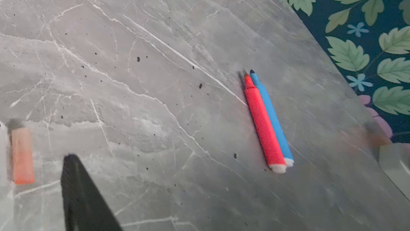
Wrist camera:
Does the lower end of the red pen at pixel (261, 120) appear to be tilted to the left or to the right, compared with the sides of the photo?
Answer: to the right
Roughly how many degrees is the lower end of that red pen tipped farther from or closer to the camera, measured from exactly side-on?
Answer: closer to the camera by 26 deg
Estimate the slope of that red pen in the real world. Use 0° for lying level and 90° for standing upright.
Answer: 1 deg
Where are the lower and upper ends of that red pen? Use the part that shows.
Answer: (280, 173) and (245, 73)
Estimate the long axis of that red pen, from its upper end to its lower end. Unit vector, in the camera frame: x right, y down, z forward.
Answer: (0.10, 0.89, -0.44)
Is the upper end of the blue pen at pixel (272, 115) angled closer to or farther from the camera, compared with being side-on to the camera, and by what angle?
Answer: farther from the camera by 26 deg
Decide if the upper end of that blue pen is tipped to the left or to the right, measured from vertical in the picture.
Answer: to the left
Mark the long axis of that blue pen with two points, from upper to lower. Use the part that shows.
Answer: (253, 69) and (293, 167)
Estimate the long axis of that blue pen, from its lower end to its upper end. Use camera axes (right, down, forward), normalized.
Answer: (-0.12, -0.89, 0.44)
